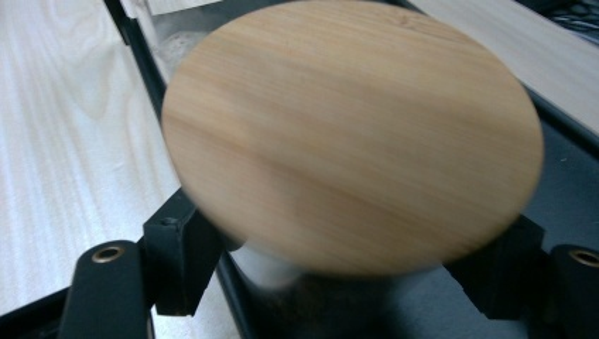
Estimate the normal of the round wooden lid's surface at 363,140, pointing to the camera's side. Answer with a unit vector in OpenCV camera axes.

[0.01, -0.49, -0.87]

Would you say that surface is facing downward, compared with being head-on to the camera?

no

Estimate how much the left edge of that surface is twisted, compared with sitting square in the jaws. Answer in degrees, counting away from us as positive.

0

